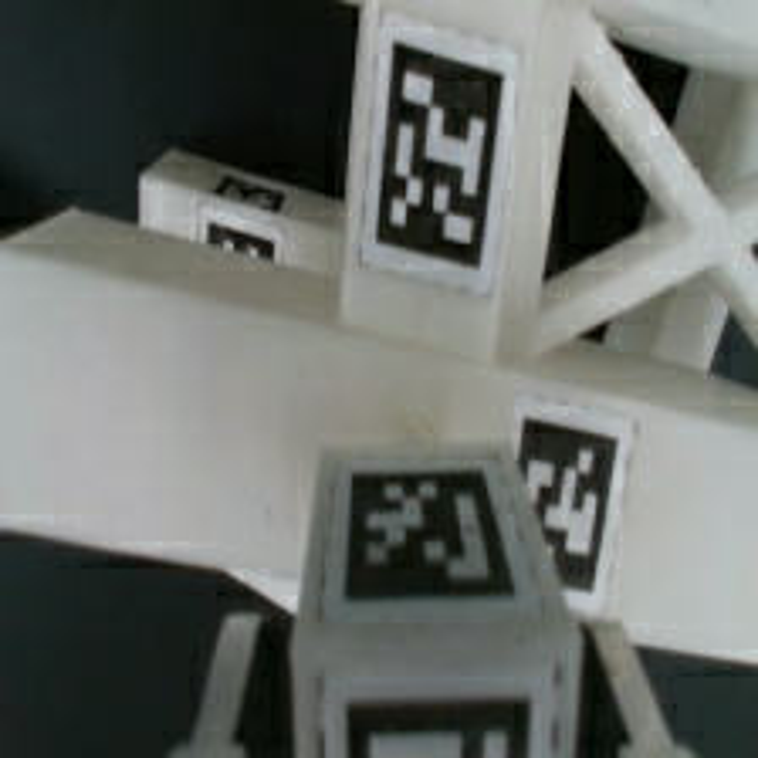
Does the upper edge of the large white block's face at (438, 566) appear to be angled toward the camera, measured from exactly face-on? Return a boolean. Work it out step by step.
Normal (right, down, forward): (0.00, -0.93, -0.37)
Result: False
